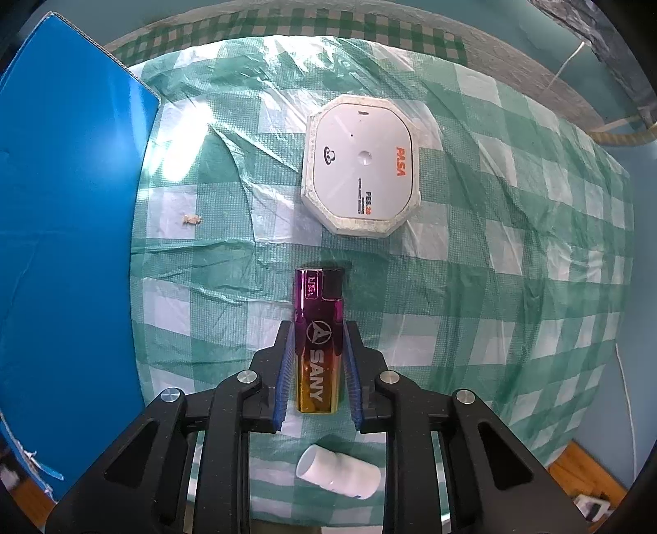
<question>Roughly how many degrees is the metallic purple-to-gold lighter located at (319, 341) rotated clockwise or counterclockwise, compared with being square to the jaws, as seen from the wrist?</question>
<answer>CCW by 1°</answer>
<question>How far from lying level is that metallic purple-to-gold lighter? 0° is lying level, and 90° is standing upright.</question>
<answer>0°</answer>
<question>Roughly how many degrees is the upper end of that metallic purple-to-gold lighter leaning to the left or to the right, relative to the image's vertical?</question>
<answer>0°</answer>
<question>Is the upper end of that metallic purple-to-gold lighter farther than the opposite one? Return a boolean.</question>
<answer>false</answer>
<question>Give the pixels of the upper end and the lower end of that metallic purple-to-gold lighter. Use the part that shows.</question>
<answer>(318, 268) and (319, 413)</answer>
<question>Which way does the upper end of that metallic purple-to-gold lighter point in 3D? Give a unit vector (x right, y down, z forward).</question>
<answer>x=0.00, y=-1.00, z=-0.10</answer>
